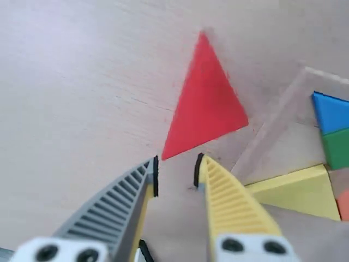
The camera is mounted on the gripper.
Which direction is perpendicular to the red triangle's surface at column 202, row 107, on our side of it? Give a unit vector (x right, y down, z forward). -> [-0.12, 0.59, -0.80]
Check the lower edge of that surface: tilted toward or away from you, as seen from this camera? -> away from me
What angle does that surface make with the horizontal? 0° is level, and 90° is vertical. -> 5 deg
